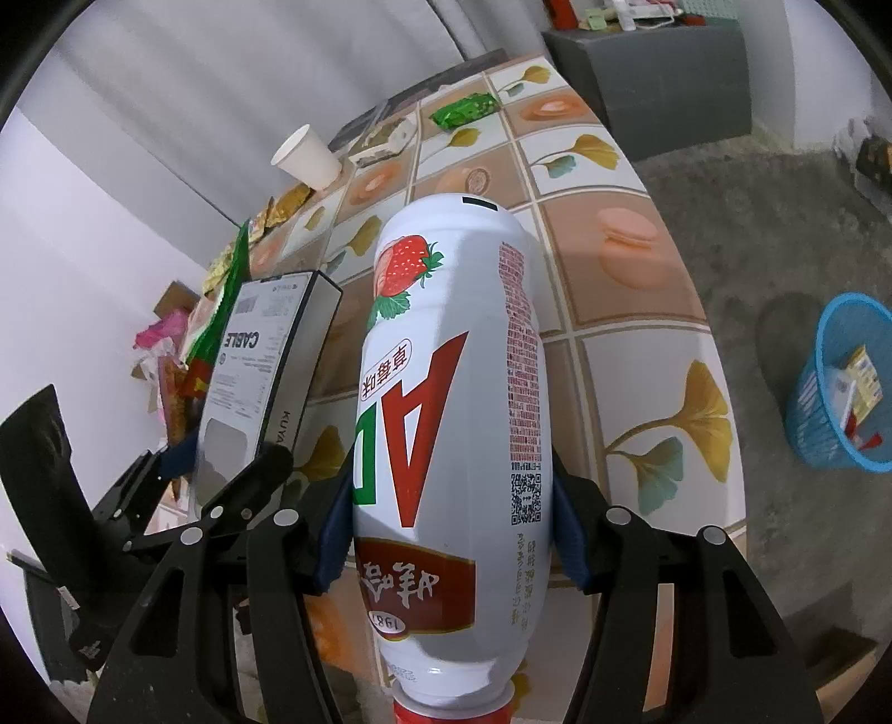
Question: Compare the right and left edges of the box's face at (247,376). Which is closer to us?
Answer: the right edge

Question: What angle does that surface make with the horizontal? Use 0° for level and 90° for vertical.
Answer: 9 deg

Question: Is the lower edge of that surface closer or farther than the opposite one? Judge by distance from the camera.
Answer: closer

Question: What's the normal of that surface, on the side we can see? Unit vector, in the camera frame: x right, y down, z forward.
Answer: x=-0.41, y=-0.32, z=-0.85

